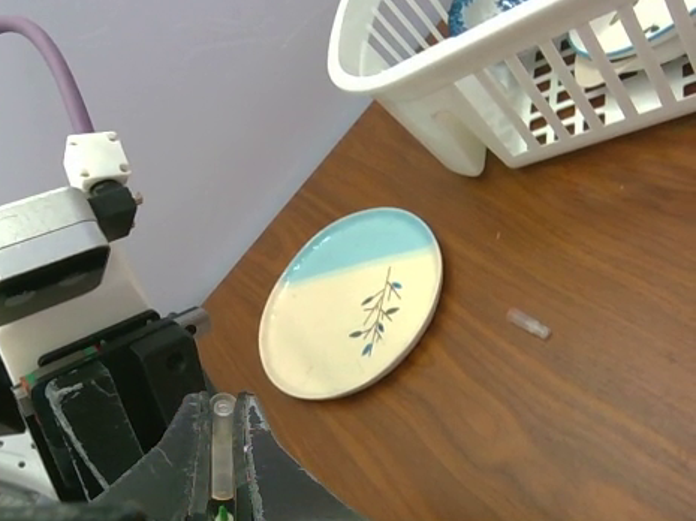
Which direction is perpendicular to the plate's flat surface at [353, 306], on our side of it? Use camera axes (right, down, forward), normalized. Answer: (-0.57, -0.52, -0.63)
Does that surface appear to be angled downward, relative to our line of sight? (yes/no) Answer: No
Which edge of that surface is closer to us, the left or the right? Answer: Right
